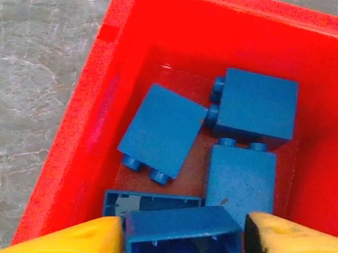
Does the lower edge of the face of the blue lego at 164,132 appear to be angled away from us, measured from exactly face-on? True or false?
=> False
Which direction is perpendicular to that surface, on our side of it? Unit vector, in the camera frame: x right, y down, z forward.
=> (0.00, -0.22, -0.98)
